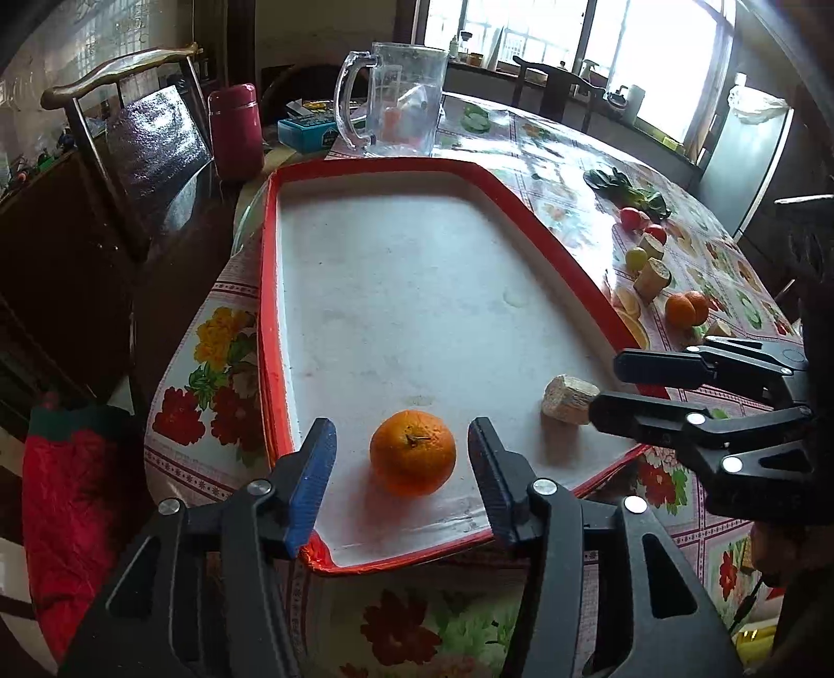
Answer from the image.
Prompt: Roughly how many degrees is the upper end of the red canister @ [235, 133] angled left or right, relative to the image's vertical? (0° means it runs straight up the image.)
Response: Left by 8°

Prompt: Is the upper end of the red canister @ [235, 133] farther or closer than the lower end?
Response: Closer

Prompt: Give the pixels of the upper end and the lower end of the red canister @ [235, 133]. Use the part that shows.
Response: [230, 85] and [243, 182]

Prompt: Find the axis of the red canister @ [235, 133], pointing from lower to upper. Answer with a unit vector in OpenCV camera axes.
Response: (0.09, -0.67, -0.74)

